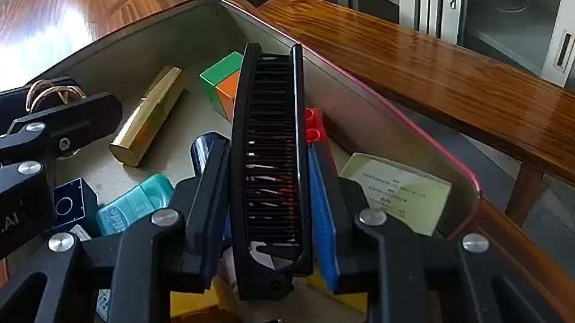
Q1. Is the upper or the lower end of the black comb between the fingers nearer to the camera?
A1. the lower end

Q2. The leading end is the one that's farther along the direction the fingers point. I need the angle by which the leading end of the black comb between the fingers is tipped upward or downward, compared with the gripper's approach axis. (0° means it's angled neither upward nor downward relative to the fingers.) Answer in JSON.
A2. {"direction": "up", "degrees": 34}

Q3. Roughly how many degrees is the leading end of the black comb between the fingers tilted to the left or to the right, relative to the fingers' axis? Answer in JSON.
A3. {"direction": "left", "degrees": 1}

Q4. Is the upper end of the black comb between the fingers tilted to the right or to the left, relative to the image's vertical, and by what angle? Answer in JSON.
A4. {"direction": "left", "degrees": 1}

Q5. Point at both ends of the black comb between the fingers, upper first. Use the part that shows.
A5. (267, 44) and (273, 299)

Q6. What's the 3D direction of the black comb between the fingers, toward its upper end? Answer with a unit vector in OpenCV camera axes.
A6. x=-0.05, y=-0.90, z=0.43

